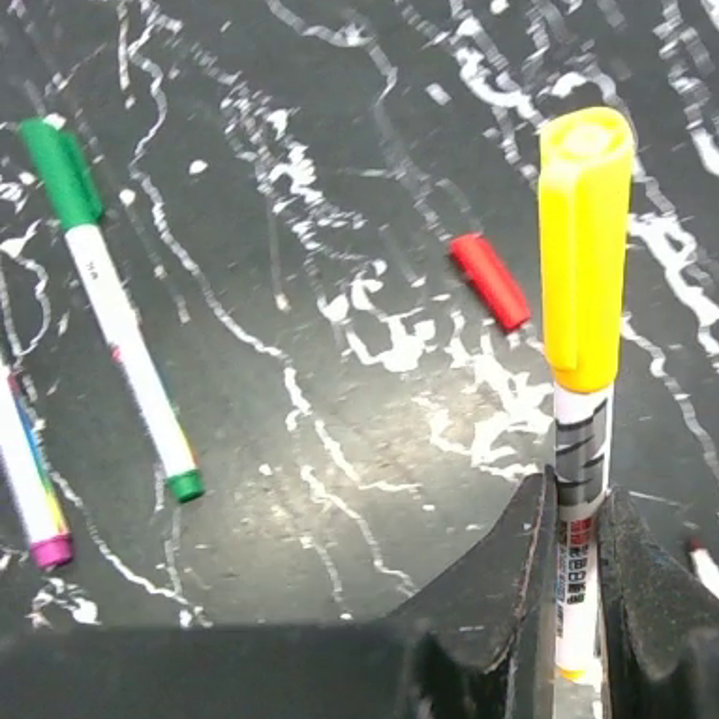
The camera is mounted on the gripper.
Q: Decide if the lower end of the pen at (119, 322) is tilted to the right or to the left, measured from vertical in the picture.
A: to the right
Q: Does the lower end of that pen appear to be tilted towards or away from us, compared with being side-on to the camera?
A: towards us
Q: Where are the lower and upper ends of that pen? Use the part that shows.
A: (190, 499) and (38, 119)
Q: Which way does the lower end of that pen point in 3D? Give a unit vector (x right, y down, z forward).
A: [0.36, 0.90, -0.24]
